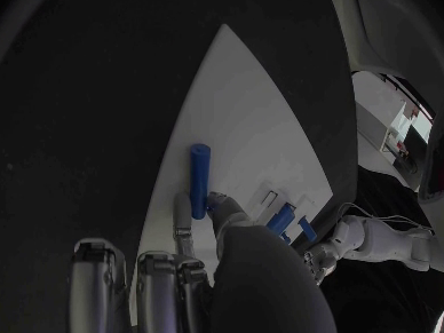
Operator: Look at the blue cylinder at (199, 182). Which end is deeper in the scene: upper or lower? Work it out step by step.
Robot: Ends: upper (200, 144); lower (198, 219)
Axis, lower to upper (right, down, forward): (0.14, -0.82, -0.56)
Result: The lower end.
